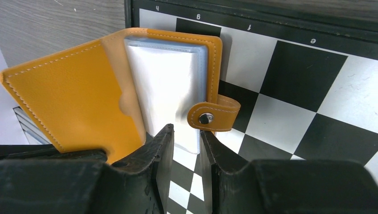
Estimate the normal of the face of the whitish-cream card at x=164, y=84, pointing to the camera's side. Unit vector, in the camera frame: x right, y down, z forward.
x=-0.40, y=0.50, z=-0.76
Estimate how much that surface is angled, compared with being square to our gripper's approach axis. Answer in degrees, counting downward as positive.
-17
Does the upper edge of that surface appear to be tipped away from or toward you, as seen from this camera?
Toward
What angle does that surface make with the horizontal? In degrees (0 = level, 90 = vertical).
9 degrees
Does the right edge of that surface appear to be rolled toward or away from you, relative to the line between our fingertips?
Toward
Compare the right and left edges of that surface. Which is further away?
Left
